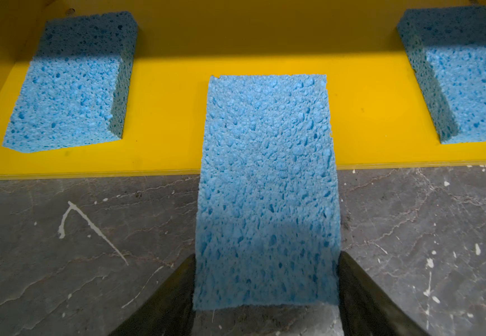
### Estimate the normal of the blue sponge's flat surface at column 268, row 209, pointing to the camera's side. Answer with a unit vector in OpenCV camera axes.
(-0.12, -0.28, -0.95)

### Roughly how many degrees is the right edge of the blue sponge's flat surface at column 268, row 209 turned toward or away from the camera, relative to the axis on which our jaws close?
0 deg.

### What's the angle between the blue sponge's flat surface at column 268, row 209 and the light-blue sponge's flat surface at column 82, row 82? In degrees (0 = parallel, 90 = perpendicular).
1 deg.

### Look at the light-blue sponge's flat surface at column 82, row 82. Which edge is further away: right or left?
The left edge.

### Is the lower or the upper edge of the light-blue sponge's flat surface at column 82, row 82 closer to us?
The lower edge.

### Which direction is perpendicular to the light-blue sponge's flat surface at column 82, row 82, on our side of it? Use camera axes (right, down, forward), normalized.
(-0.14, -0.30, -0.95)

